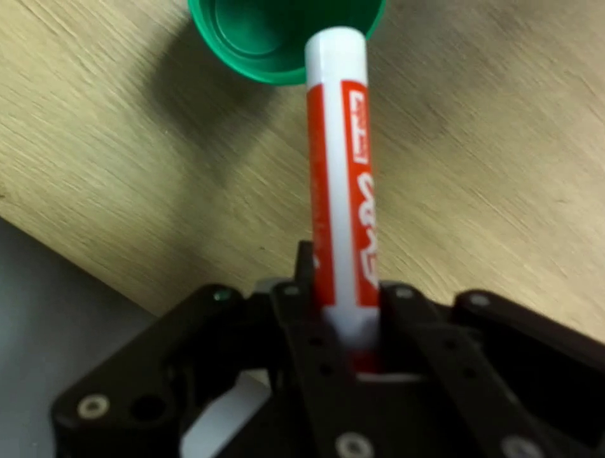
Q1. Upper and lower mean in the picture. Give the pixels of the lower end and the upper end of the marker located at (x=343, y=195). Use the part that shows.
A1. (x=350, y=356) and (x=335, y=27)

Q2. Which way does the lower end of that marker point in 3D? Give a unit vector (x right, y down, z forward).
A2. x=0.04, y=0.99, z=-0.11

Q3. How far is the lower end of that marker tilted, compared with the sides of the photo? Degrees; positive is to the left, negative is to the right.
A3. -3

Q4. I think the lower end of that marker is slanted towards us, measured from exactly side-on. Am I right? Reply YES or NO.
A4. YES

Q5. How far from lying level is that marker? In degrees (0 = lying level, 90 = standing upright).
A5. 25°

